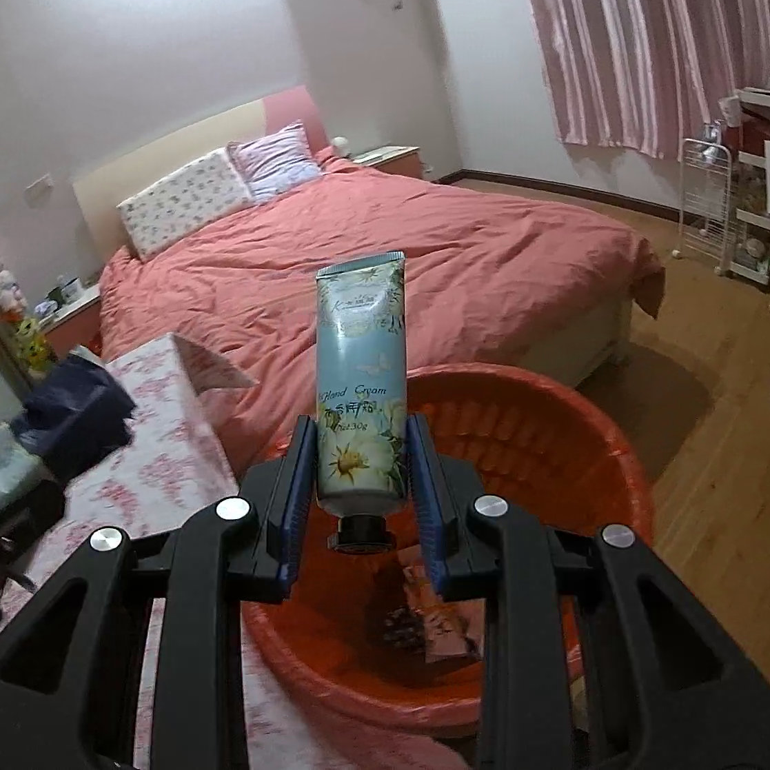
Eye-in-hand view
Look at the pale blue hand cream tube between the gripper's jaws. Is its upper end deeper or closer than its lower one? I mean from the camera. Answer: deeper
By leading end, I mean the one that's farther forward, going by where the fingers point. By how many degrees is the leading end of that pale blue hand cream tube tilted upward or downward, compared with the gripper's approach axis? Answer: upward by 42 degrees
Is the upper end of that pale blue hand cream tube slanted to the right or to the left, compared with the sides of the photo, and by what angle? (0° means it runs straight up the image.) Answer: 0 degrees
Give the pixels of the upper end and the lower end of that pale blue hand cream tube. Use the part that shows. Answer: (361,251) and (363,552)
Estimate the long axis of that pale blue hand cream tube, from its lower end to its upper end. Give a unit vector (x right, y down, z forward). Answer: (-0.03, -0.90, 0.43)
